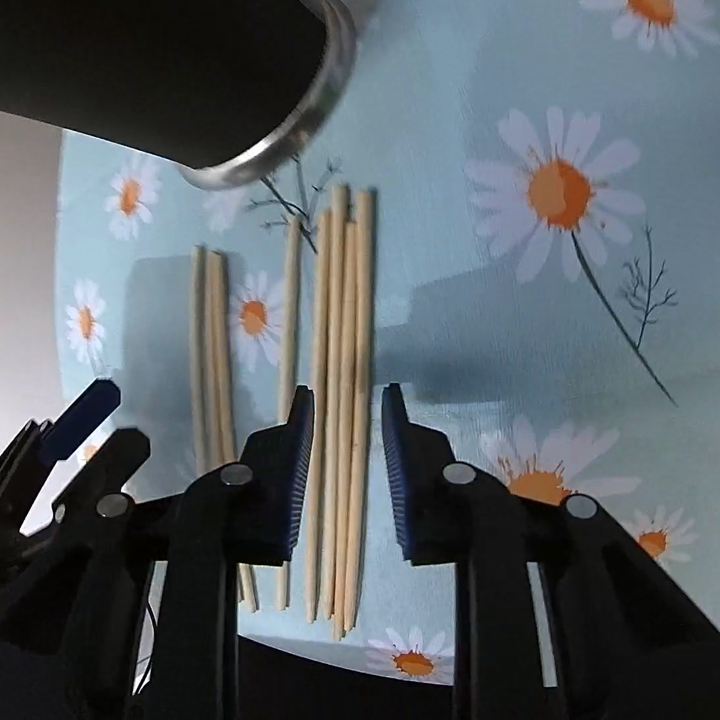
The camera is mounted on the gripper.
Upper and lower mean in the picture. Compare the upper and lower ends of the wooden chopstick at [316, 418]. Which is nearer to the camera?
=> The upper end
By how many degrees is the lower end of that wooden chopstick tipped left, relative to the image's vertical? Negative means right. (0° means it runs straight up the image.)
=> 2
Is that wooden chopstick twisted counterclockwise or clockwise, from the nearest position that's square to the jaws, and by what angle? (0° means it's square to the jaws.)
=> Clockwise by 3 deg
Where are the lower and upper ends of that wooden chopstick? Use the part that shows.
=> [310, 622] and [326, 210]
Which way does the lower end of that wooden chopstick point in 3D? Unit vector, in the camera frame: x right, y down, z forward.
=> [-0.05, 0.99, 0.15]
